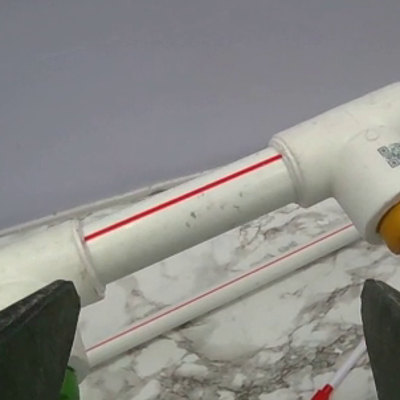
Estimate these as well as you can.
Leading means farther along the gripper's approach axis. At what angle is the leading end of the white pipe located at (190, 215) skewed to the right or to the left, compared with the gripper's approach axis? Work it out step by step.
Ends: right (286, 169); left (92, 262)
Axis, left to right (right, down, forward): [0.90, -0.43, 0.12]
Fingers: [0.05, -0.73, 0.68]
Result: 63 deg to the right
